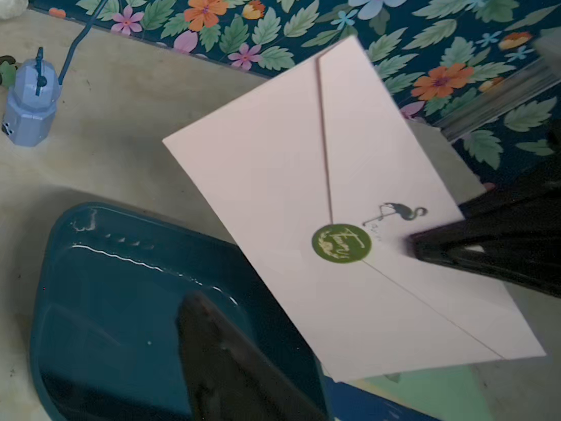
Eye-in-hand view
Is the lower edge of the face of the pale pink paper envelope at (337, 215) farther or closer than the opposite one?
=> Farther
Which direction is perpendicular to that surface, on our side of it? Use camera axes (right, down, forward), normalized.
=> [0.17, 0.66, -0.74]
